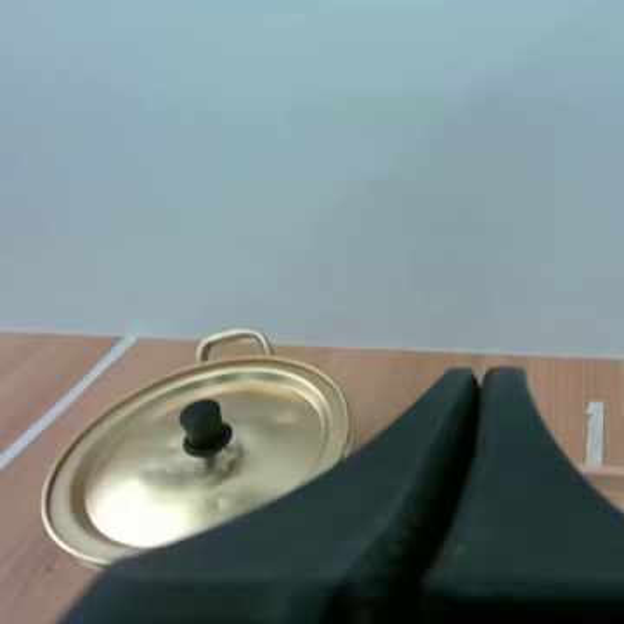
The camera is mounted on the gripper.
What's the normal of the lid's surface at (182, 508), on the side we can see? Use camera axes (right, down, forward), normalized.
x=-0.17, y=-0.83, z=-0.52
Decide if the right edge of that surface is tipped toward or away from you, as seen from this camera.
Toward.
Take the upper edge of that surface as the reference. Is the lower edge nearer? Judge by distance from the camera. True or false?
True.
